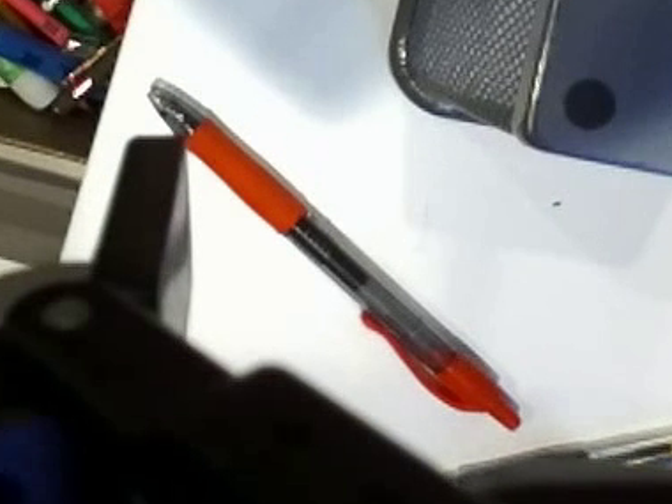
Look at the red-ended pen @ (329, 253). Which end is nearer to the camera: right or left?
left
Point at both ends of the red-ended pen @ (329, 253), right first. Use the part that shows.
(514, 429) and (153, 85)
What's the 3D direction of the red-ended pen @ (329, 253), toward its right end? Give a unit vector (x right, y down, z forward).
x=0.71, y=0.67, z=0.24
